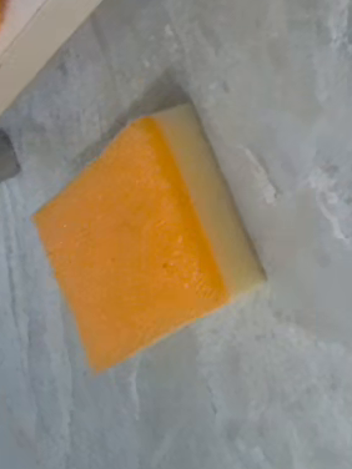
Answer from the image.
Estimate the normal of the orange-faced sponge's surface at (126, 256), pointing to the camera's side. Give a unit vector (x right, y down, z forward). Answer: (-0.84, 0.32, -0.43)
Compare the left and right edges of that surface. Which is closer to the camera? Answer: The right edge.
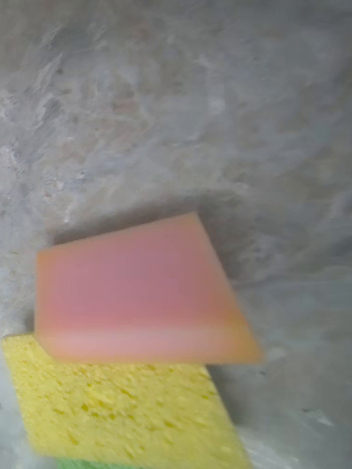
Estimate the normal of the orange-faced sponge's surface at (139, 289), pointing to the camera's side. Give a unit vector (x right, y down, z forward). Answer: (-0.26, -0.59, -0.76)
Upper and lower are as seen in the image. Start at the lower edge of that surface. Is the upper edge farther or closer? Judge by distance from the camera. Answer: Farther.
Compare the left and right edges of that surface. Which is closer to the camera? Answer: The right edge.
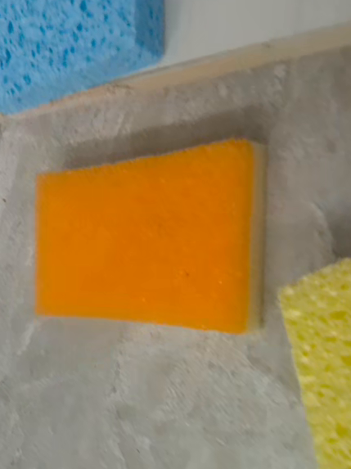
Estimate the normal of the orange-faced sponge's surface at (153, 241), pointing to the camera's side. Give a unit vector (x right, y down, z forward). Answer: (-0.53, -0.01, -0.85)
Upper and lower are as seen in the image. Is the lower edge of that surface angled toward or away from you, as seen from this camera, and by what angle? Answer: 0 degrees.
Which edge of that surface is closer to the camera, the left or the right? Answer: The right edge.
